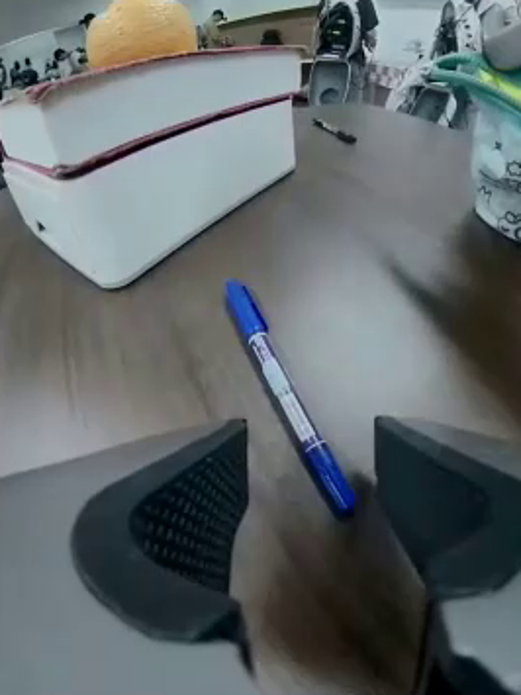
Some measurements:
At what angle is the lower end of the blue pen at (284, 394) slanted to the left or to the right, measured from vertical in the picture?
Right by 27 degrees
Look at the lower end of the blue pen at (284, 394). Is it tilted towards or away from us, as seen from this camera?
Towards
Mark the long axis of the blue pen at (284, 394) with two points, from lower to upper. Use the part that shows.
(349, 514) and (230, 280)
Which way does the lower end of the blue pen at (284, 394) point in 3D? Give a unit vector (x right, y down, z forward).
(0.36, 0.76, -0.54)
